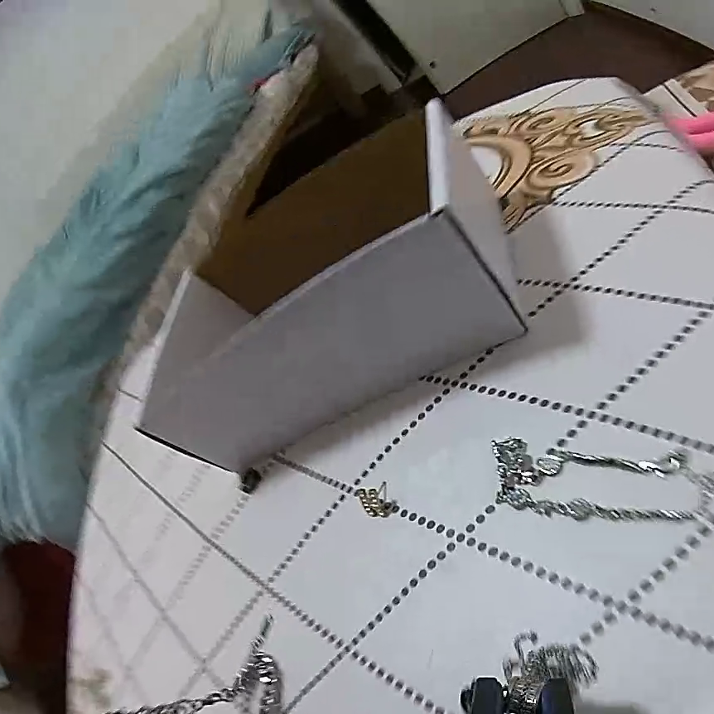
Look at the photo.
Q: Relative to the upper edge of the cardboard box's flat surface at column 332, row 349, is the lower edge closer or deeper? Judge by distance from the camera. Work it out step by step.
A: Normal (right, down, forward): x=0.00, y=0.74, z=-0.67
Result: Deeper
